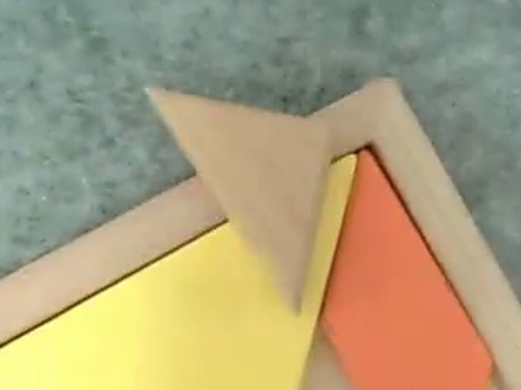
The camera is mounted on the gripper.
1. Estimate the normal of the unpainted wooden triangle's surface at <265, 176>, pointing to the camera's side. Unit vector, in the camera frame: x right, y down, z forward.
x=0.34, y=-0.29, z=-0.90
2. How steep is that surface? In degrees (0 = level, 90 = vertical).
19°
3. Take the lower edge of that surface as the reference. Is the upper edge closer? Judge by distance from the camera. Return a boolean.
false
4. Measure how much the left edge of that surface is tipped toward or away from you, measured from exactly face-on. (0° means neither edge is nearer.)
toward by 21°
